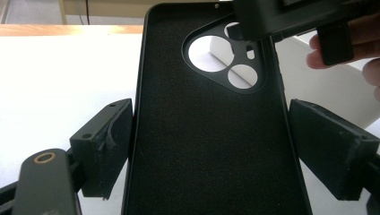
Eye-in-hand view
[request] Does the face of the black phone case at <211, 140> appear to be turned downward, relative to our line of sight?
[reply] No
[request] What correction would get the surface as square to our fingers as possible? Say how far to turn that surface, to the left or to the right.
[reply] Turn it 3° right
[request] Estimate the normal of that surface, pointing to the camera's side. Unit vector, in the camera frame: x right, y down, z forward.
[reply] [-0.04, -0.38, -0.92]
